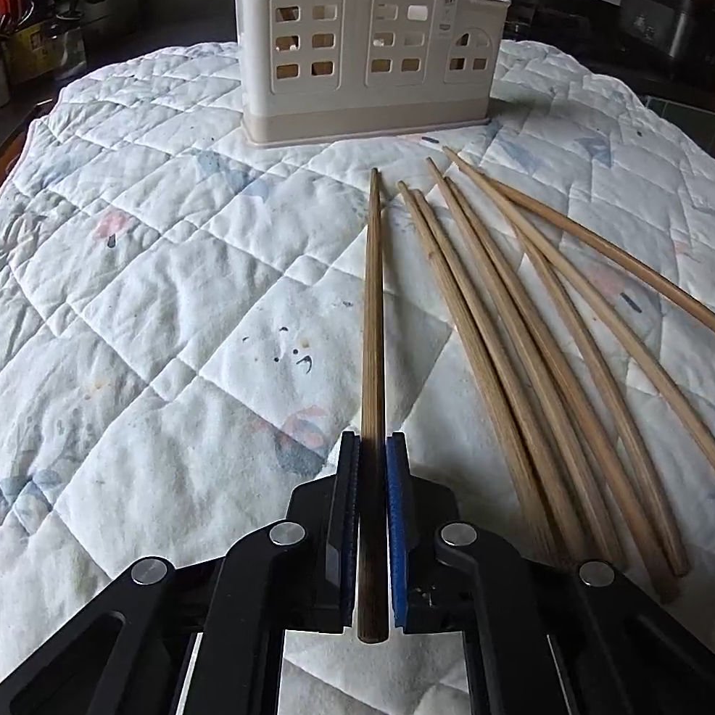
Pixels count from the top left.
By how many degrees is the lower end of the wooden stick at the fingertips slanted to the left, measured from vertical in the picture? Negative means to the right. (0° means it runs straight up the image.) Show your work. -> Ends: lower [373, 642]; upper [374, 169]
Result: 0
